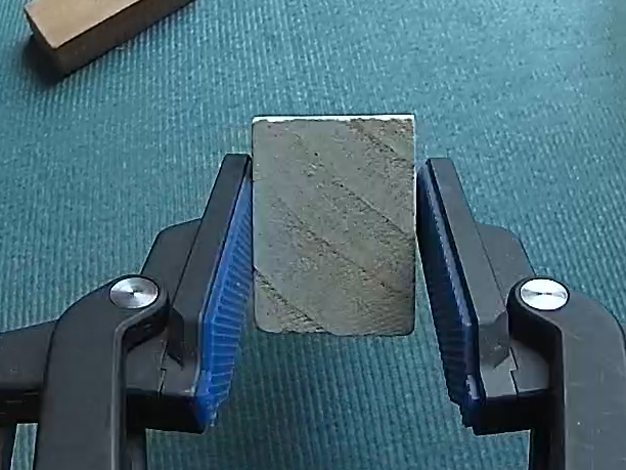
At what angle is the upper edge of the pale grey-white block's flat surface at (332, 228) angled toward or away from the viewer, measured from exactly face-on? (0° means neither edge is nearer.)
7 deg toward
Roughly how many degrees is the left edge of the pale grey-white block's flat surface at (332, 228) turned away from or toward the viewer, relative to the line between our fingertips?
5 deg away
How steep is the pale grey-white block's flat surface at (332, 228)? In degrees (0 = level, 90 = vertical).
32 deg
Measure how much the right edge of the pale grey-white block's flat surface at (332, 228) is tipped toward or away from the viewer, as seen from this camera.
4 deg toward
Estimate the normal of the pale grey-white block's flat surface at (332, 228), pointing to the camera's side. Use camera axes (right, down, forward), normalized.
[-0.11, 0.13, -0.99]
